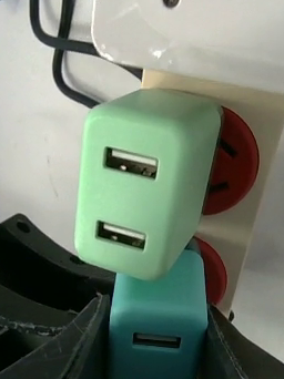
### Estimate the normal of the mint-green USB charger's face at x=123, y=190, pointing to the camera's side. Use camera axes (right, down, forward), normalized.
x=-0.36, y=0.25, z=-0.90

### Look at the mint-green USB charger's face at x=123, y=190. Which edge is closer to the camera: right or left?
Right

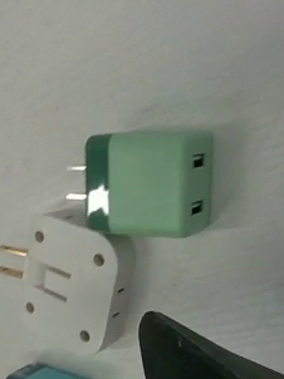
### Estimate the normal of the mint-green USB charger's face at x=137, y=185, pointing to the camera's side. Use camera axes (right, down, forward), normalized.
x=-0.45, y=0.11, z=-0.89

